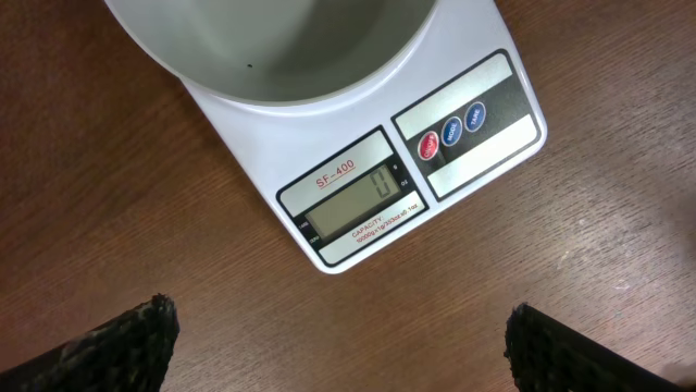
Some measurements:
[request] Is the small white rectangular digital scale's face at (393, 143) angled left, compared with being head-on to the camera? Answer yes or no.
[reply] No.
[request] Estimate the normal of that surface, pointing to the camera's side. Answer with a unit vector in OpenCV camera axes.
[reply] (0.09, 0.28, -0.96)
